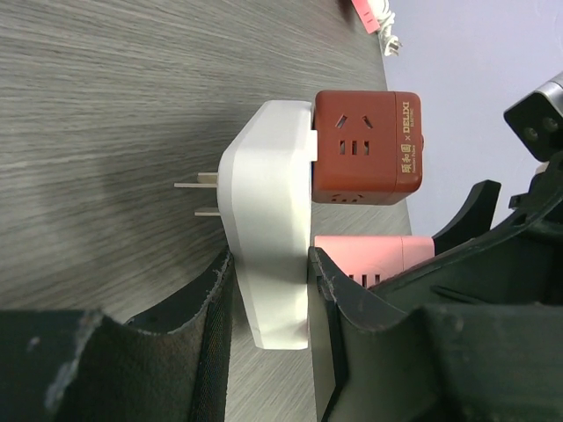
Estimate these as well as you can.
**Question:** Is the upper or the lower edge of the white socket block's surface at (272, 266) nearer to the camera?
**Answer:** the upper edge

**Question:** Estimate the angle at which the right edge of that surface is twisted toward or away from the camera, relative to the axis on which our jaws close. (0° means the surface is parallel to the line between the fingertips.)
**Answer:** toward the camera by 3°

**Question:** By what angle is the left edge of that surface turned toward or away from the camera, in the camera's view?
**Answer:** away from the camera by 5°

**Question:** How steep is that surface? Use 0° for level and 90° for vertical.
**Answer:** 72°

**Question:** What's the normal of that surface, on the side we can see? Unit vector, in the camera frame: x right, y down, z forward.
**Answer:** x=-0.04, y=0.62, z=-0.78

